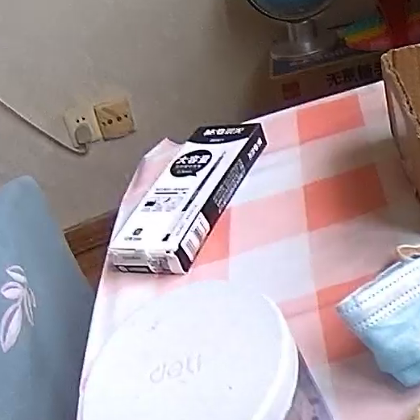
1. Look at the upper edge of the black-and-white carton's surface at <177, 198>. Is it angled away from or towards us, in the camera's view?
away
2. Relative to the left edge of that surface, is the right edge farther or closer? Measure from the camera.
closer
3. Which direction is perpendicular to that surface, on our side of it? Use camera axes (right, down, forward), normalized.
[-0.33, -0.78, -0.53]
